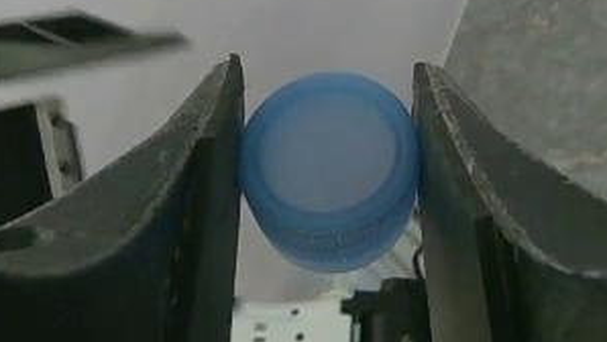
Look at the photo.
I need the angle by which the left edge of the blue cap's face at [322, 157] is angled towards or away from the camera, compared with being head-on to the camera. 5 degrees away from the camera
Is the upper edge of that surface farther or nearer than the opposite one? Farther
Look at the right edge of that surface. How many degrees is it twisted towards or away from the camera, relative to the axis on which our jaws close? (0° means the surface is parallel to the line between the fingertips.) 3 degrees towards the camera
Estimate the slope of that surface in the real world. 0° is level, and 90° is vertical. 56 degrees
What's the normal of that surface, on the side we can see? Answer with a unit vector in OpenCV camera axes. x=-0.10, y=-0.29, z=-0.95
